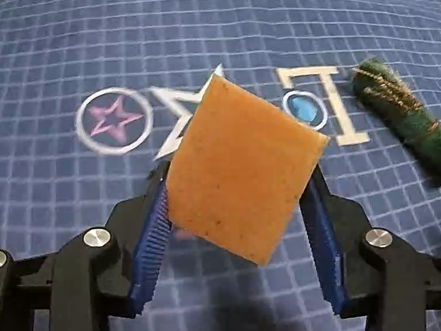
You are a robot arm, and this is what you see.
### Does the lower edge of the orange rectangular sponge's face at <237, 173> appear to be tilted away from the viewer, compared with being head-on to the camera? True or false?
True

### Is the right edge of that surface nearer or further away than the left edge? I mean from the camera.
Nearer

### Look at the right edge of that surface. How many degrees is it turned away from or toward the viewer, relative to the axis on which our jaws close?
Toward by 12°

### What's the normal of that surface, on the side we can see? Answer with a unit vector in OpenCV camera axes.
x=-0.25, y=0.11, z=-0.96

